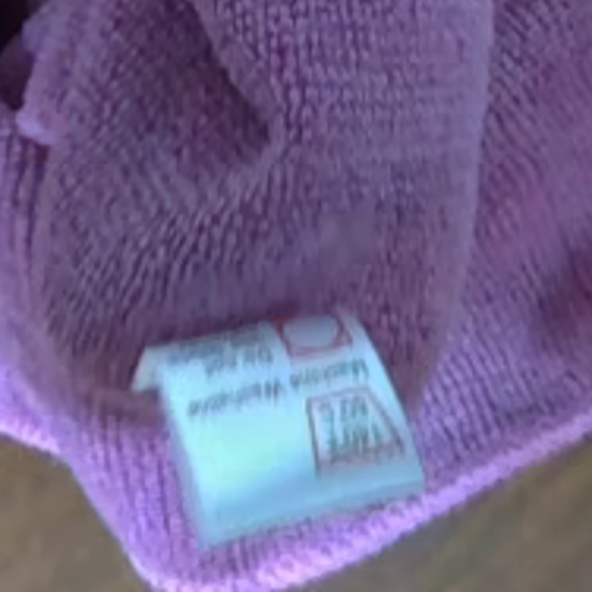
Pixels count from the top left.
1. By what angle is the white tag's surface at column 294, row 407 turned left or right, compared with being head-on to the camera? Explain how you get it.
Normal (right, down, forward): [0.05, -0.56, -0.82]
Result: 3 degrees right
